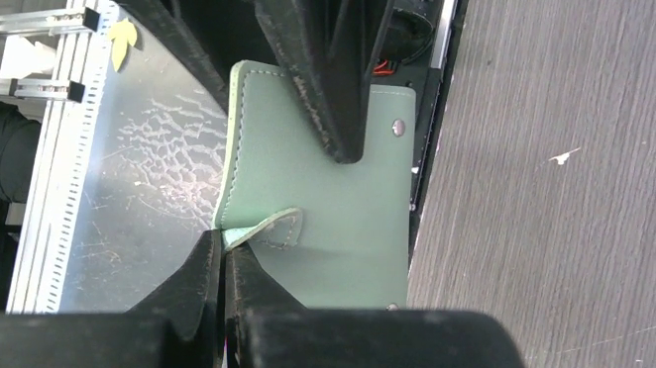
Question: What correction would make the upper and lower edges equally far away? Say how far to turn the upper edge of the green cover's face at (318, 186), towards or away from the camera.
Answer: Turn it 11 deg away from the camera

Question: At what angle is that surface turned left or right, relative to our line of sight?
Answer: 35 deg right

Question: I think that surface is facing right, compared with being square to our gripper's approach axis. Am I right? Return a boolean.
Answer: True

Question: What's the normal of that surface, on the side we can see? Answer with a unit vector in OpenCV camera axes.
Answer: x=0.58, y=0.15, z=-0.80

